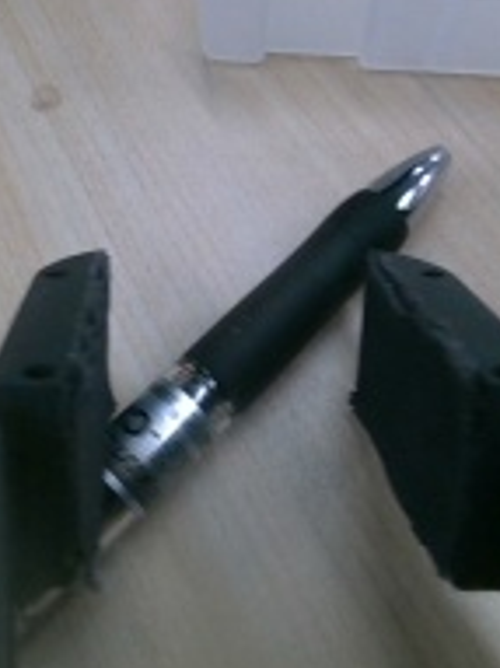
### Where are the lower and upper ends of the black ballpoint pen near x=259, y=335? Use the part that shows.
x=76, y=519 and x=445, y=148

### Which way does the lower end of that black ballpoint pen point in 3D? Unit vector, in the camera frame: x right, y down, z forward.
(-0.67, 0.67, -0.33)

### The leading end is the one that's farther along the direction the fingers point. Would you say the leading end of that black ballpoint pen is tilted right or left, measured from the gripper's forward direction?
right

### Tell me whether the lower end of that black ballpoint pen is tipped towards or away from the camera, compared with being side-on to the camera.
towards

